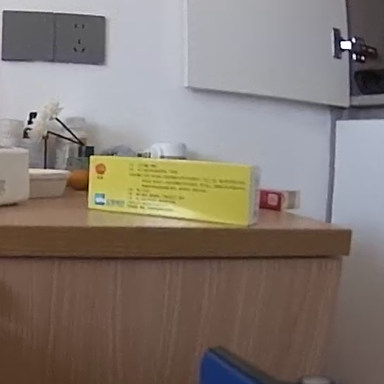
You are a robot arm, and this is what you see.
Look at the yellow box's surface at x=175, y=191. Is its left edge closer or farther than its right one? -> Farther
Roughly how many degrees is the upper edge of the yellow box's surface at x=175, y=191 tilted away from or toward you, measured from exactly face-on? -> Toward by 2 degrees
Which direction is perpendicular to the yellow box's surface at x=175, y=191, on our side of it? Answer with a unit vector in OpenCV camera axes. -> x=-0.33, y=0.04, z=-0.94
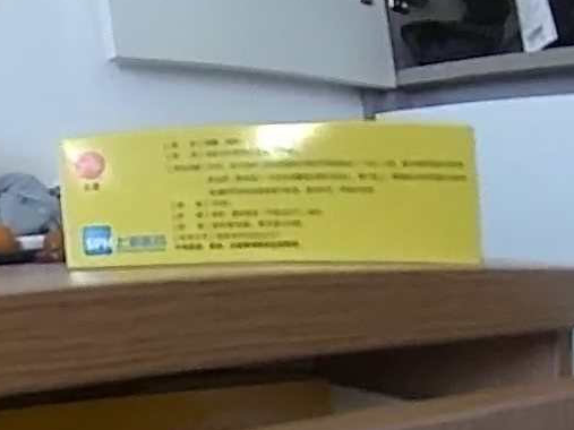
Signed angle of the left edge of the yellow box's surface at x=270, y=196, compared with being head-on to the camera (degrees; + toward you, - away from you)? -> -1
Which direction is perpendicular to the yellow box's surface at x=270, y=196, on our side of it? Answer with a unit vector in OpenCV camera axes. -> x=0.00, y=-0.03, z=-1.00
